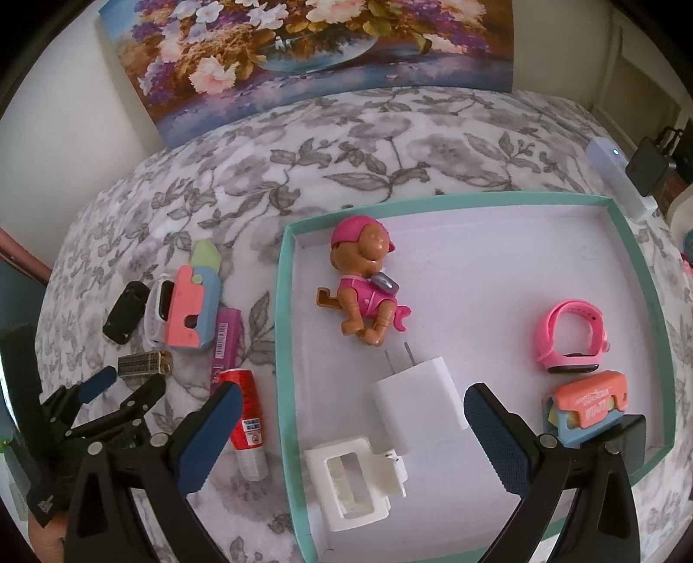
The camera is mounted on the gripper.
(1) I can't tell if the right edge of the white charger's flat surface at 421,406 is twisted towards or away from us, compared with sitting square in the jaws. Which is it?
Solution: Towards.
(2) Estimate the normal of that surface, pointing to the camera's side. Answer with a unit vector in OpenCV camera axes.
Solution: (-0.17, -0.42, -0.89)
